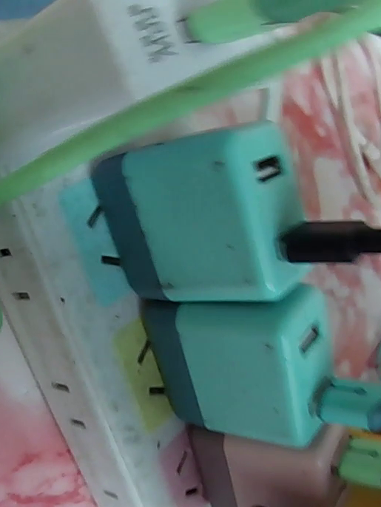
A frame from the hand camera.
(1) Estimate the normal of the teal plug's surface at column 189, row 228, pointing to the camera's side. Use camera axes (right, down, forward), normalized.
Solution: (-0.56, 0.35, -0.76)
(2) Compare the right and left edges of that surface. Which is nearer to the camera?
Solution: the right edge
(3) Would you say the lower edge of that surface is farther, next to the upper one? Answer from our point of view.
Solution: yep
